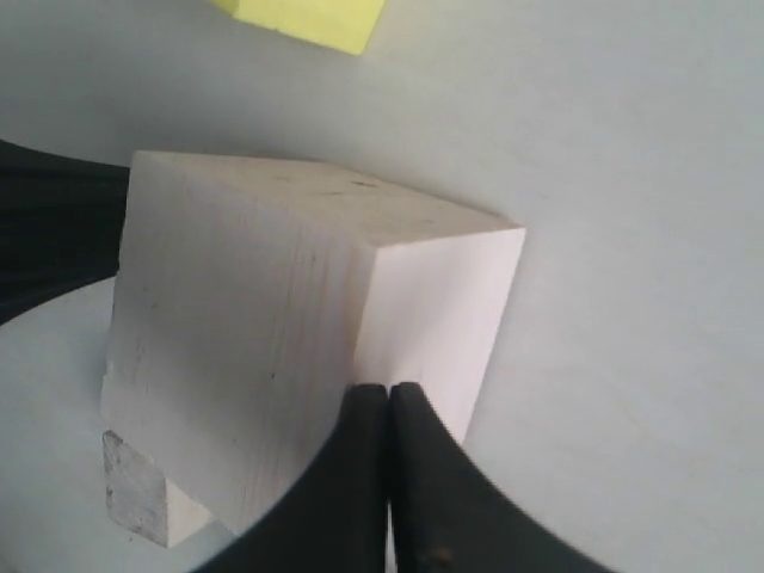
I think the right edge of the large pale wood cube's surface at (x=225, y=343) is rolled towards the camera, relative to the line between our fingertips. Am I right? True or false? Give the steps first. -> Normal (right, down, forward): x=-0.56, y=0.10, z=-0.82
Line between the fingertips: x=1.00, y=0.02, z=0.02
Result: True.
